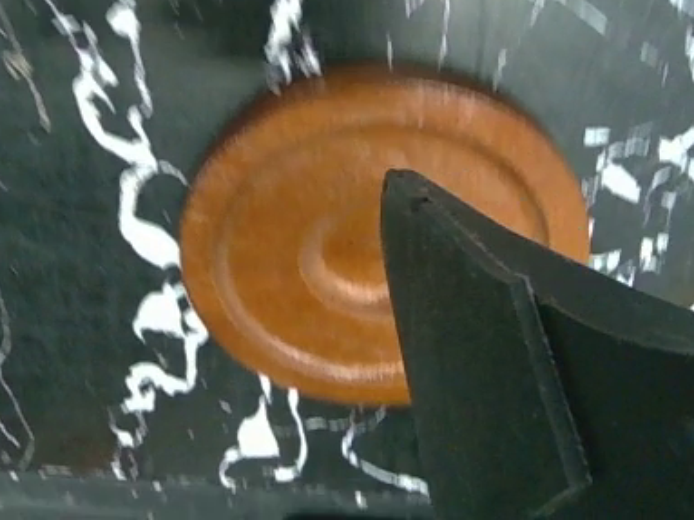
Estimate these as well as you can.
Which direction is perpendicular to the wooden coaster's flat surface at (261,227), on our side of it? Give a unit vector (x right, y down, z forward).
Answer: x=0.05, y=0.64, z=-0.77
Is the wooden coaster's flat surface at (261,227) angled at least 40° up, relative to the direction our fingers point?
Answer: No
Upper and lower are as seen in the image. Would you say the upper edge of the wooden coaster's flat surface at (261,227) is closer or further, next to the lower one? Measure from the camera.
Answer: Closer
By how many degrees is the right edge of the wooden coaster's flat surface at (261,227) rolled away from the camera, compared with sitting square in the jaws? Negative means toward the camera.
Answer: -6
